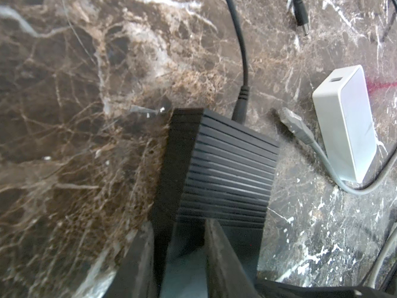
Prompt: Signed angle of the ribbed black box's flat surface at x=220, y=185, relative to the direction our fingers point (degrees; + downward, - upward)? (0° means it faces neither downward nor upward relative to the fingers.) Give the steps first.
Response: Normal (right, down, forward): x=0.58, y=0.12, z=-0.81
Fingers: x=-0.10, y=-0.57, z=0.82
Result: -26

